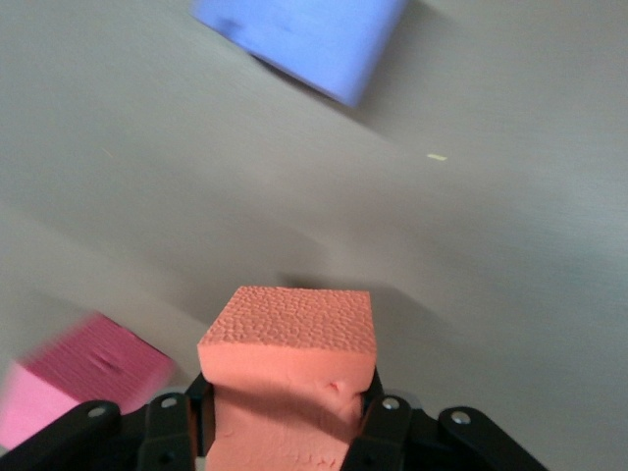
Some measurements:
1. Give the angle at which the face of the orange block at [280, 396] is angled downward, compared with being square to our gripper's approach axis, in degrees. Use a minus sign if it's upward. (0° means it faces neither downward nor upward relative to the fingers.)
10
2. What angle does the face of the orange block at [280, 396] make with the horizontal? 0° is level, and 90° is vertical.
4°
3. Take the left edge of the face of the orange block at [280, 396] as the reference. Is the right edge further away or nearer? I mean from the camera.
nearer
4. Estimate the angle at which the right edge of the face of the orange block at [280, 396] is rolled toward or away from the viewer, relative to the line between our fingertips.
toward by 4°
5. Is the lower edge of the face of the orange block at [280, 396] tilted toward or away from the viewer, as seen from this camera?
away
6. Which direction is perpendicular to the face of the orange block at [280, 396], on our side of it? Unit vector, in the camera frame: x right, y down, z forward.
[-0.08, 0.25, -0.96]
